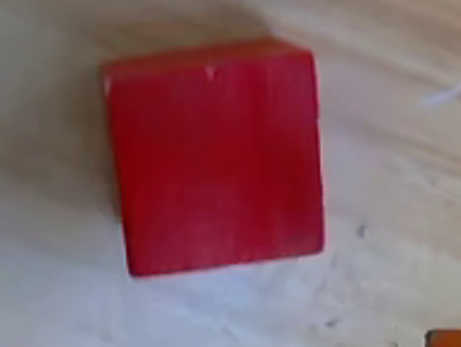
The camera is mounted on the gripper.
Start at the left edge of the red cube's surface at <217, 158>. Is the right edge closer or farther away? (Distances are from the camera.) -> Farther away
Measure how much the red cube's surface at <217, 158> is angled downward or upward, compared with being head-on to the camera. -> Downward by 10 degrees
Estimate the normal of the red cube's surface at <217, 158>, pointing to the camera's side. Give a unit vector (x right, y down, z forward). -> [0.17, 0.19, -0.97]
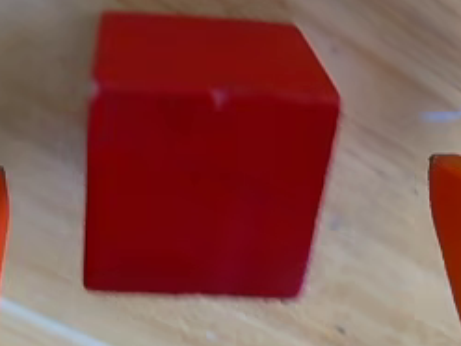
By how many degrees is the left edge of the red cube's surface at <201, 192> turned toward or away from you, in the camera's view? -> Toward me by 6 degrees
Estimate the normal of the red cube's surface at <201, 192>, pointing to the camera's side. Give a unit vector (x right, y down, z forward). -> [0.13, 0.49, -0.87]
